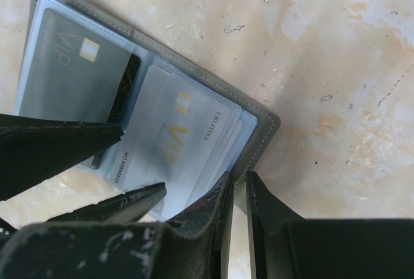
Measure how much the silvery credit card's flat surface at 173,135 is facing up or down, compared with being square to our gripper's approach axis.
37° up.
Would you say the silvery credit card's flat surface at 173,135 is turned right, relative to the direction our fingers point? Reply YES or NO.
NO
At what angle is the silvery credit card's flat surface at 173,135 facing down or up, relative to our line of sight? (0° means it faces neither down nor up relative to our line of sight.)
12° down.
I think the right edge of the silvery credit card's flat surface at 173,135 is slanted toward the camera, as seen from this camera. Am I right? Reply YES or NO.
YES
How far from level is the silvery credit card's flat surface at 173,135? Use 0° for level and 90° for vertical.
1°.
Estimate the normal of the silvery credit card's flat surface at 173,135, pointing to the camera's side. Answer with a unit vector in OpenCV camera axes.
x=-0.37, y=0.20, z=-0.91
